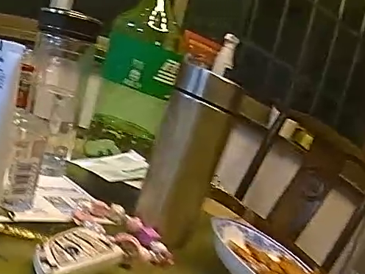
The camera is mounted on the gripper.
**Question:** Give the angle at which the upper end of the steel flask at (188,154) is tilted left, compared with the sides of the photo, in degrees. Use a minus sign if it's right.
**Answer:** -21

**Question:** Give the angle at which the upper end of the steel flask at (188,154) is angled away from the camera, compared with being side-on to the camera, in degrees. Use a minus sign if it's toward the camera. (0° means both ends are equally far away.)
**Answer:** -8

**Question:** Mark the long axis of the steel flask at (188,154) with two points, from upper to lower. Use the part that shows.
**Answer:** (217,71) and (154,237)

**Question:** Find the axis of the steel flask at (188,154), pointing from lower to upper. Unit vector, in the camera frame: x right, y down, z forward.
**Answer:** x=0.39, y=-0.92, z=-0.11

